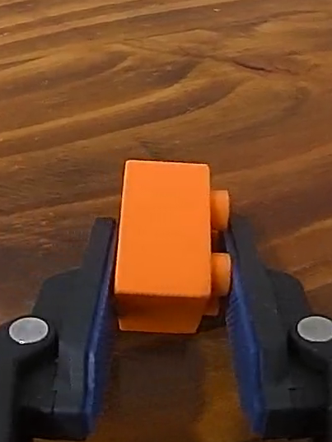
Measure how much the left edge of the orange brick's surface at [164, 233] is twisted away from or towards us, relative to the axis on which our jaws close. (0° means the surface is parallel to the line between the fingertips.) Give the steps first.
Normal (right, down, forward): [0.05, -0.47, -0.88]
Line between the fingertips: [1.00, 0.00, 0.02]
Result: 2° towards
